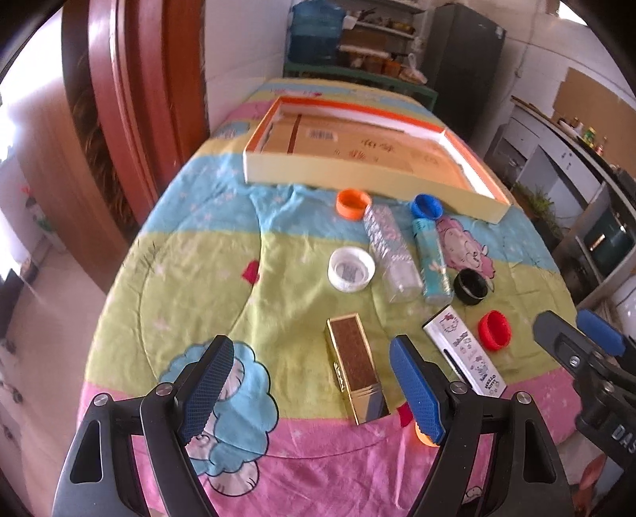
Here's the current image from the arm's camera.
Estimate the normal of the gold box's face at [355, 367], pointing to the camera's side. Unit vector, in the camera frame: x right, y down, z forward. x=0.07, y=-0.62, z=-0.78
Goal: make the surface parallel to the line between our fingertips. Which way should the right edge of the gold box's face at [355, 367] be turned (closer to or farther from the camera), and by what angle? turn it closer to the camera by 3°
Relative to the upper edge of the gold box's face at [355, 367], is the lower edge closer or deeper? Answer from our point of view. closer
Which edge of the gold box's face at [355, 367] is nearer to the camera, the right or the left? the left edge
